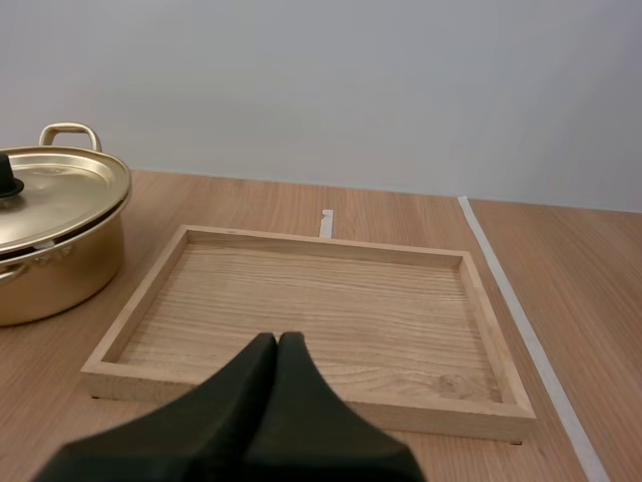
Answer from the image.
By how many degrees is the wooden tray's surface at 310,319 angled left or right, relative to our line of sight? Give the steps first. Normal (right, down, forward): x=0.06, y=-0.82, z=-0.58
Result: 3 degrees right
